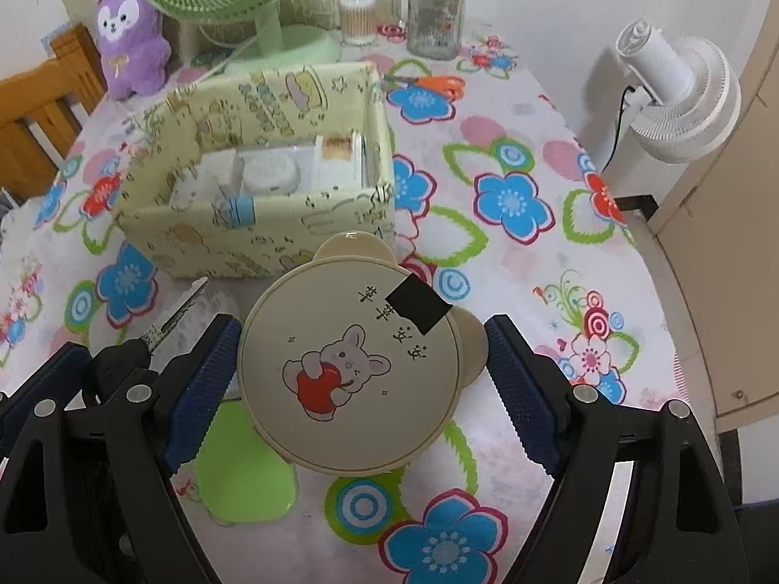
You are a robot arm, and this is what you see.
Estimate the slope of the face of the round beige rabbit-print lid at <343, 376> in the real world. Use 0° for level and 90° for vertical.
14°

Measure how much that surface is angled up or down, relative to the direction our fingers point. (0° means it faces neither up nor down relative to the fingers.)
35° up

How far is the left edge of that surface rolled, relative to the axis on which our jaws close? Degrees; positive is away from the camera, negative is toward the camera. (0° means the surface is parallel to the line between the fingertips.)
4

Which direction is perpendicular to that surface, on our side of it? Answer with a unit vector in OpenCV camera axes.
[0.01, -0.17, -0.99]

